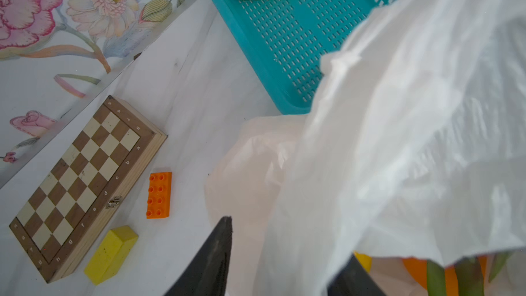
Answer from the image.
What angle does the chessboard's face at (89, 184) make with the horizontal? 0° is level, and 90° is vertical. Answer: 1 degree
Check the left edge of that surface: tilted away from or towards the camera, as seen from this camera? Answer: away
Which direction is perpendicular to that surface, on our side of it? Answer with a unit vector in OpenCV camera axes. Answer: (-0.19, -0.12, -0.97)
